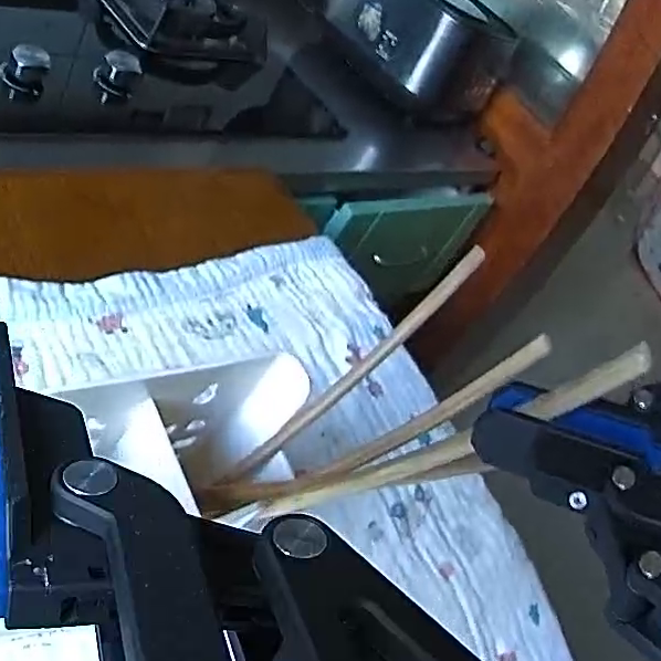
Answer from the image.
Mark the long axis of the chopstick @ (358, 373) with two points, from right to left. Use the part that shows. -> (482, 249) and (222, 483)
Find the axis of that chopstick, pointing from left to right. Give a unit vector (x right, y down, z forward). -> x=0.75, y=-0.66, z=-0.02
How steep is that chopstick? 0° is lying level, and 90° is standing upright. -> 54°.
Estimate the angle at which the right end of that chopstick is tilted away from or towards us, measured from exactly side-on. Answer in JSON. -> {"direction": "towards", "degrees": 2}
